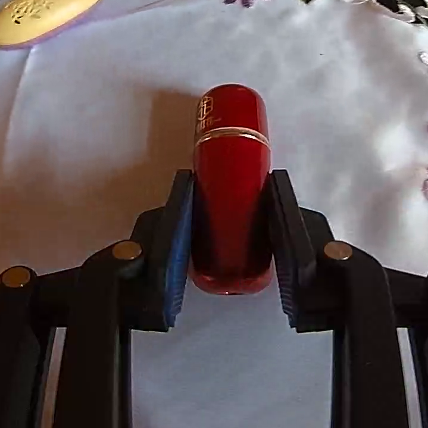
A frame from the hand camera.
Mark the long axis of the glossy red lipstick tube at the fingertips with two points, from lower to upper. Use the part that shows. (x=227, y=295) and (x=236, y=84)
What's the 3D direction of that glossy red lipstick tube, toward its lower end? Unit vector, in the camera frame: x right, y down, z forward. [-0.06, 0.95, -0.31]
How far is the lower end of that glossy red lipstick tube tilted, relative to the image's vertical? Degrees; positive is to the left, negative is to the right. 2
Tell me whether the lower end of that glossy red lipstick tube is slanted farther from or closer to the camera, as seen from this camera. Closer
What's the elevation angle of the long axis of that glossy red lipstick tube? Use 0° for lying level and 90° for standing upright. 2°
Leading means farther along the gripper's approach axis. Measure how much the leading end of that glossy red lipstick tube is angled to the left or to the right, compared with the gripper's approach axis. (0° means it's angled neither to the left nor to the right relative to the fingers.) Right by 3°
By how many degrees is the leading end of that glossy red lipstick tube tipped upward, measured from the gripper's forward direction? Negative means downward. 37
